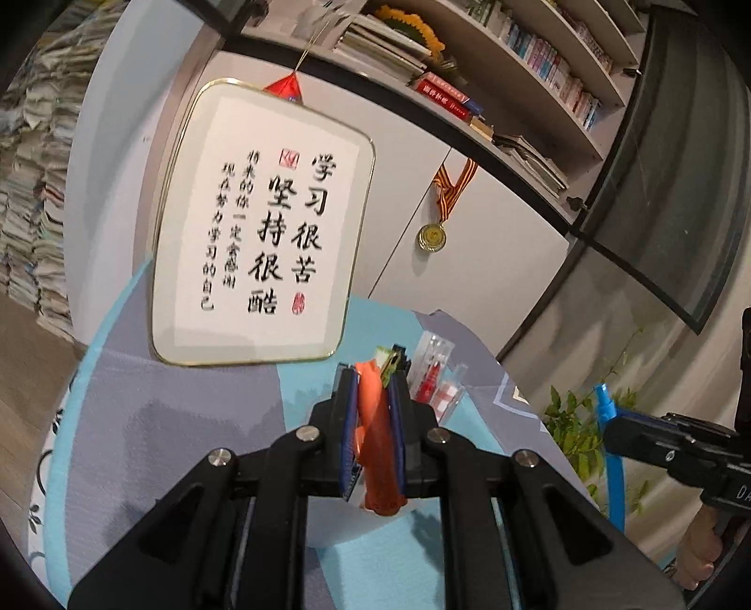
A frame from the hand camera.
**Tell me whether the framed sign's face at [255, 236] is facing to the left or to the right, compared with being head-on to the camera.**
Right.

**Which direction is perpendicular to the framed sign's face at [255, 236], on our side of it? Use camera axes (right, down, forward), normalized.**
x=0.66, y=0.22, z=-0.72

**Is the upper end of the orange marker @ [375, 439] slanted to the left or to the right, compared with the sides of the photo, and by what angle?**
6° left.

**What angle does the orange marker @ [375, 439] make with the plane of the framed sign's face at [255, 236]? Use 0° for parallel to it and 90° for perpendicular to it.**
42°.

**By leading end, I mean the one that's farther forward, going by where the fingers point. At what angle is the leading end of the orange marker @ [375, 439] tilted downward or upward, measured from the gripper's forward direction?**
38° up.

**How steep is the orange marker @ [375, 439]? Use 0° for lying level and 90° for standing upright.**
19°.

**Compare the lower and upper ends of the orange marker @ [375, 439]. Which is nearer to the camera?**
Lower.

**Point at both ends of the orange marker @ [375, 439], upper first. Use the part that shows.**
[366, 361] and [383, 516]

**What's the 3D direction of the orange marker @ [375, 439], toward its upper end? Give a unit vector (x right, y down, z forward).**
x=-0.10, y=-0.79, z=0.60

